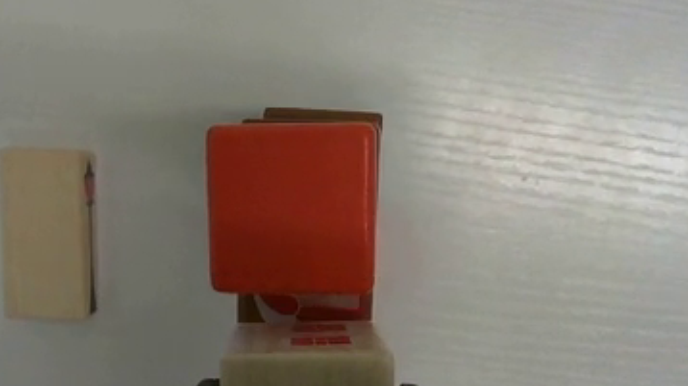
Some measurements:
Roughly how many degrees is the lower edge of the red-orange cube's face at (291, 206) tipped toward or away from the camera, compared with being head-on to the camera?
Away by 4°.
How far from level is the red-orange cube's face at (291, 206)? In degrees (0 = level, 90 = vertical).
1°.
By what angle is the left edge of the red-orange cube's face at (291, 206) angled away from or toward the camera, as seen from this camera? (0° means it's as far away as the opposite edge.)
Away by 8°.
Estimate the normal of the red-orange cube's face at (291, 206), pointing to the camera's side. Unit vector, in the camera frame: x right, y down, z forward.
(-0.07, 0.05, -1.00)
